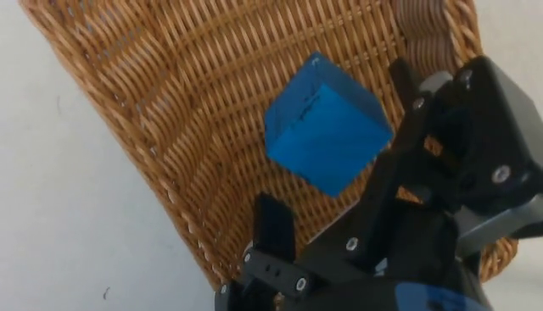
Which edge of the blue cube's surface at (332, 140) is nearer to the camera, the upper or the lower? upper
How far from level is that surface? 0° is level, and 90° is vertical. 3°
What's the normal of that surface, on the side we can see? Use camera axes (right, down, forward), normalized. [-0.05, 0.54, -0.84]
